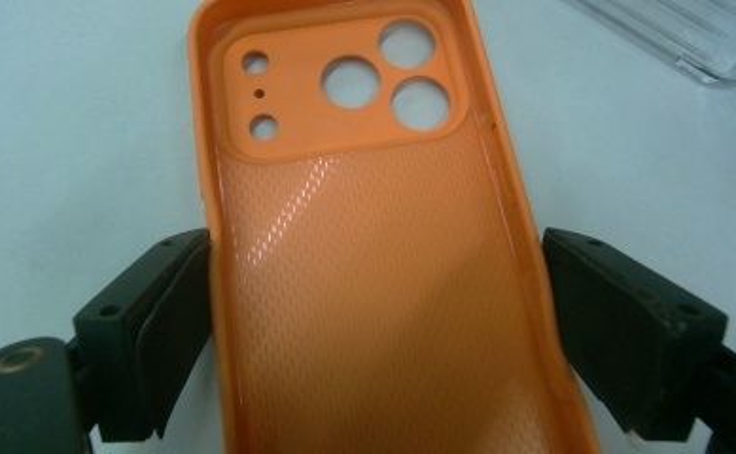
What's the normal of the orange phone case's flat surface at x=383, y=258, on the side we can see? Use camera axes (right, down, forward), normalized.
(0.06, -0.24, -0.97)
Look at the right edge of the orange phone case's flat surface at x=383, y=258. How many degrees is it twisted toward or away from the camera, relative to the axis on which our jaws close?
toward by 1 deg
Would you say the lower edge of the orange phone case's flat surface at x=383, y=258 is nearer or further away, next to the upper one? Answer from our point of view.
nearer
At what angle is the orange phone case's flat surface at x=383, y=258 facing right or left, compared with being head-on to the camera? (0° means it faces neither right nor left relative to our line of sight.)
right by 6 deg
